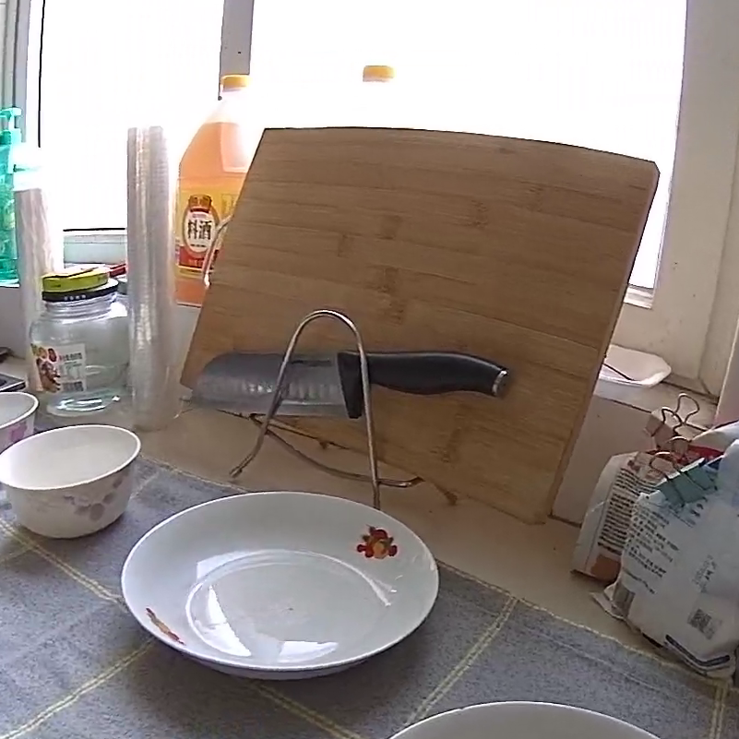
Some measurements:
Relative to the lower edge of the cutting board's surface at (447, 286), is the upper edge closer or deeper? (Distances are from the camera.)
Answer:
deeper
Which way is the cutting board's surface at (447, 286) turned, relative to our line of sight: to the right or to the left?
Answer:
to the left
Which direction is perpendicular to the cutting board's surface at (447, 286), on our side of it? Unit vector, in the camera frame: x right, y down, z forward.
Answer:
(-0.56, -0.19, -0.81)
